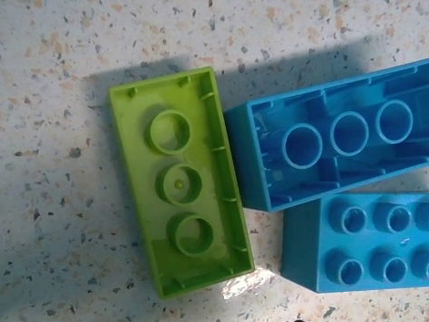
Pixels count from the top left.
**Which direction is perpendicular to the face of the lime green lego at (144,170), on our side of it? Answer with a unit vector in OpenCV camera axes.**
x=0.30, y=-0.01, z=-0.95

